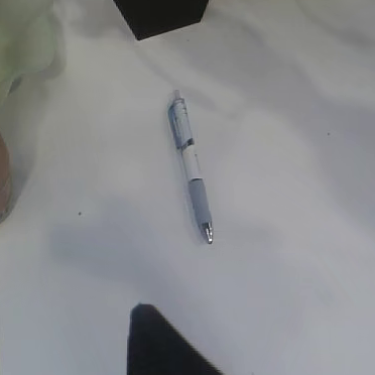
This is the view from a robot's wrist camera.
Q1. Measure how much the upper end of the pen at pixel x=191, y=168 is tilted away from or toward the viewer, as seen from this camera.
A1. Away from the viewer by 27°

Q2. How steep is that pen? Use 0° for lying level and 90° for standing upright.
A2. 0°

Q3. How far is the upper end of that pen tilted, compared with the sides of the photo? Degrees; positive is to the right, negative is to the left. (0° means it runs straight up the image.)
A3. -14

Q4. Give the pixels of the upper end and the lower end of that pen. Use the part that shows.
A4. x=172, y=92 and x=210, y=243

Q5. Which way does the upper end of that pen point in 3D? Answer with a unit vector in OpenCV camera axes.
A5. x=-0.21, y=-0.88, z=0.42

